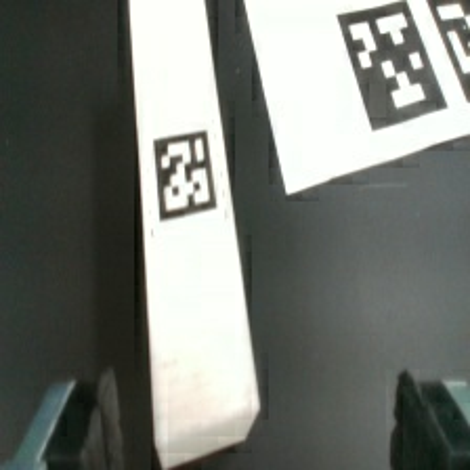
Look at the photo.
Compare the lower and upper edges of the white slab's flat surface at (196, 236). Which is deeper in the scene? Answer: Upper
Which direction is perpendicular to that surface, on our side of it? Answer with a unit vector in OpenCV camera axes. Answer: [0.10, -0.47, -0.88]
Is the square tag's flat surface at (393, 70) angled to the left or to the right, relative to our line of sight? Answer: Right
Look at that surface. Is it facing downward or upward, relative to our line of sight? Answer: Up
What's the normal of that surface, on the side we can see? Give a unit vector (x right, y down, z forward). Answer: [0.10, -0.47, -0.88]
